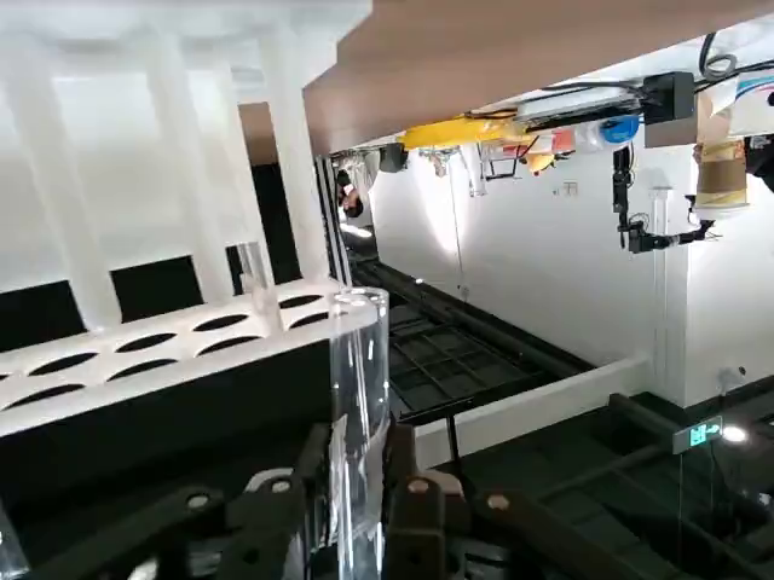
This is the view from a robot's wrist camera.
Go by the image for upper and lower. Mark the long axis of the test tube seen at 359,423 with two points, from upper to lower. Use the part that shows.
362,288 and 355,579
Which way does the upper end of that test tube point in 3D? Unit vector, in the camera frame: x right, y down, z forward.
(0.03, -1.00, -0.09)
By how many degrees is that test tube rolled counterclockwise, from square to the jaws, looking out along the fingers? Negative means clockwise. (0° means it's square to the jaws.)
-2
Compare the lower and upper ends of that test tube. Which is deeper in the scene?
Lower.
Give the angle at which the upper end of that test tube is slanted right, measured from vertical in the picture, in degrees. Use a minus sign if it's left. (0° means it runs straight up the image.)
1
